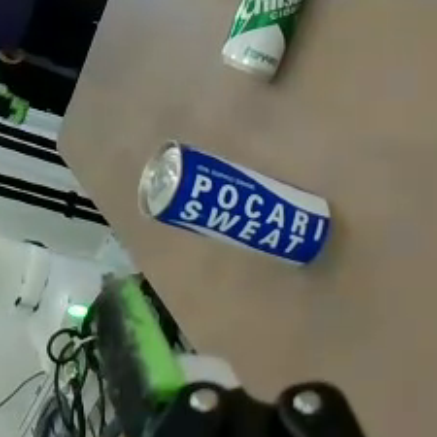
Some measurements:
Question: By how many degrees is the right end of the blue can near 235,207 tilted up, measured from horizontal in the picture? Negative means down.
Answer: -19

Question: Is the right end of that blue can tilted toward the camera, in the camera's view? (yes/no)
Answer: no

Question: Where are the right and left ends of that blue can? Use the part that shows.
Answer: 328,239 and 142,175

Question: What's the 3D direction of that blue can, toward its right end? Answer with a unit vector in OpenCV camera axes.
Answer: x=0.84, y=0.28, z=0.47

